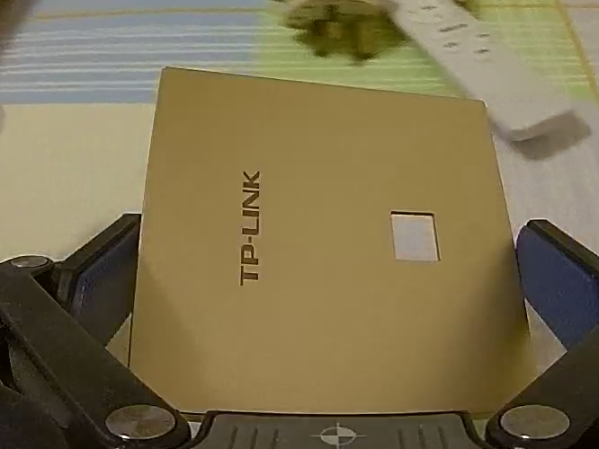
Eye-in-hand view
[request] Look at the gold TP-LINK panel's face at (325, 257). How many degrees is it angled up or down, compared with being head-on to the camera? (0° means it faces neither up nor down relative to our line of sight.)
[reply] Up by 23°
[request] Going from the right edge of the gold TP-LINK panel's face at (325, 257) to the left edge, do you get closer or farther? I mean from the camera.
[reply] Closer
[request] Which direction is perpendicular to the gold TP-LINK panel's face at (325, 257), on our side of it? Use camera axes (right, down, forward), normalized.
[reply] (0.18, -0.43, -0.89)
